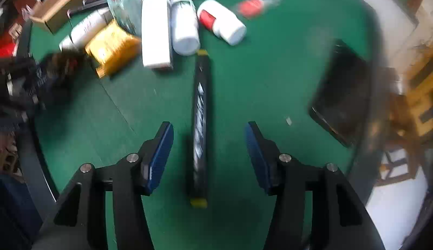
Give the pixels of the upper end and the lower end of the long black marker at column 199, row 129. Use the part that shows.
column 202, row 49 and column 198, row 207
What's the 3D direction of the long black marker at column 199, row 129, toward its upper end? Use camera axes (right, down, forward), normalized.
x=-0.01, y=-0.97, z=0.22
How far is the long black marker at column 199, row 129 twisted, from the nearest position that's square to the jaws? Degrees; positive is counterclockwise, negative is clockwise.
-1
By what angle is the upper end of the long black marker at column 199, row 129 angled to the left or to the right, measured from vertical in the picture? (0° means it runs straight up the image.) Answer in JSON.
{"direction": "right", "degrees": 1}
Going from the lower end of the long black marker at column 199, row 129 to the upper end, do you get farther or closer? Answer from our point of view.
Farther
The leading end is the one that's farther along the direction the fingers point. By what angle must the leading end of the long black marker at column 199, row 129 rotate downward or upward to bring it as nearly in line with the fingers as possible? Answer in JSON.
{"turn": "down", "degrees": 49}
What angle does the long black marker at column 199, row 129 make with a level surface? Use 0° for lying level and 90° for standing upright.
3°
